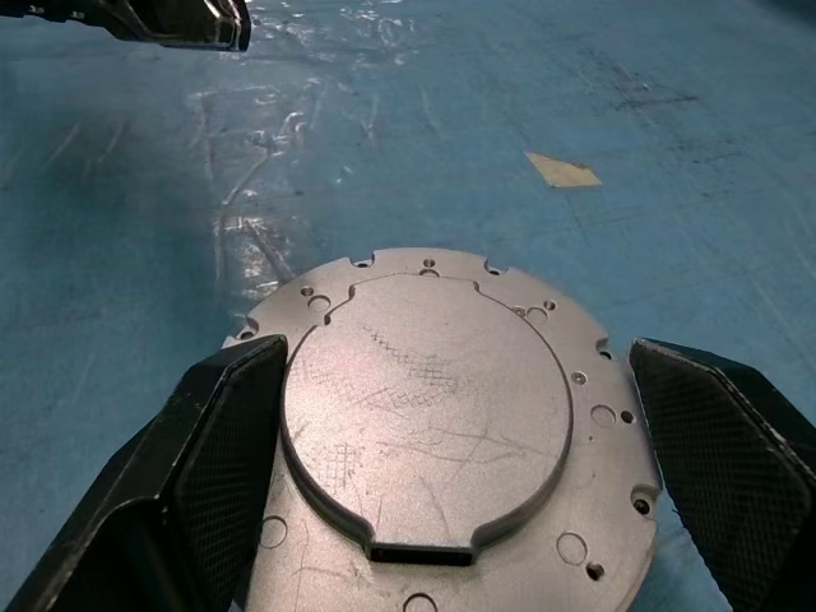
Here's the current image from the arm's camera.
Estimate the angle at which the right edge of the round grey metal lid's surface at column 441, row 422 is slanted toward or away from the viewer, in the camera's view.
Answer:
5 degrees away
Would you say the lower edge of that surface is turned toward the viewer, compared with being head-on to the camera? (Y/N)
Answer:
Y
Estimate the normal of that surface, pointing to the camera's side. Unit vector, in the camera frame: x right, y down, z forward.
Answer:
x=0.02, y=-0.69, z=-0.73
